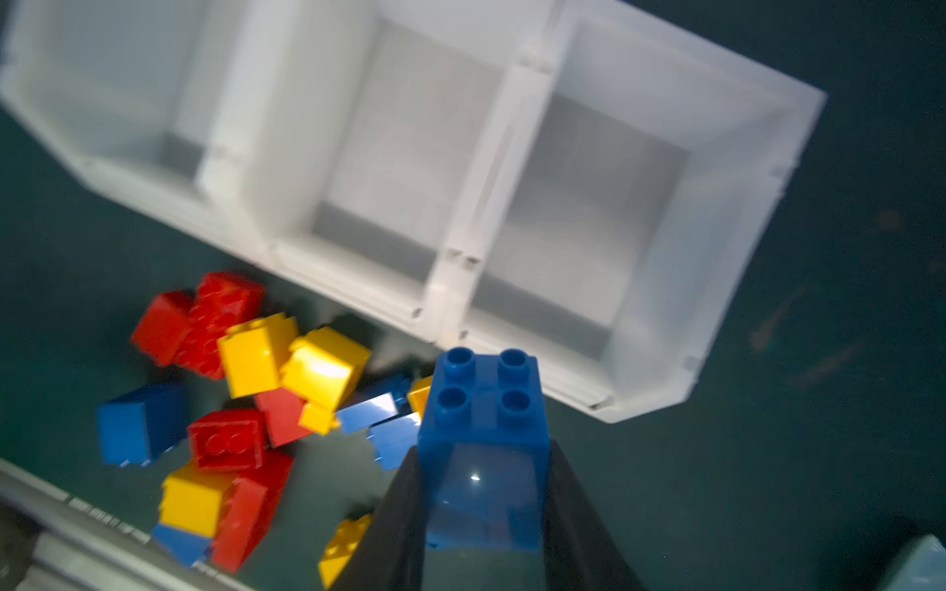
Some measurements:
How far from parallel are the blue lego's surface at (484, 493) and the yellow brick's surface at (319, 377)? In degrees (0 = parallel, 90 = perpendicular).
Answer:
12 deg
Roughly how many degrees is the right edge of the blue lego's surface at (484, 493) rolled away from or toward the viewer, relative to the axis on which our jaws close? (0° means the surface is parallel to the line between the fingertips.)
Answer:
Toward by 3 deg
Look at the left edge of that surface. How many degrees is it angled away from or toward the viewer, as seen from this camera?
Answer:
Away by 2 deg
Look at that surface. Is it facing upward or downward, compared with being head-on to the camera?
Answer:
Down
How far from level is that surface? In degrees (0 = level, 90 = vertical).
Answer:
9 deg
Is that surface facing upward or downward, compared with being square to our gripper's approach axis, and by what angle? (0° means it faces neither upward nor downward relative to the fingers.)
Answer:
Up by 12 deg
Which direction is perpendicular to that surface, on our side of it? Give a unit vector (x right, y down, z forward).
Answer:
[-0.05, 0.30, -0.95]
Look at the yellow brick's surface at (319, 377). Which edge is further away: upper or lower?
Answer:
Lower
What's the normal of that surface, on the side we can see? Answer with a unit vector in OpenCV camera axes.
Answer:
[-0.05, 0.10, -0.99]
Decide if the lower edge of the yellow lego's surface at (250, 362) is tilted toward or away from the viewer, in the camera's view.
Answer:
Away
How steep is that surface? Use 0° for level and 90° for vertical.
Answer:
1 deg
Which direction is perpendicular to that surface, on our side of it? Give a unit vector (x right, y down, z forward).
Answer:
[-0.03, 0.13, -0.99]
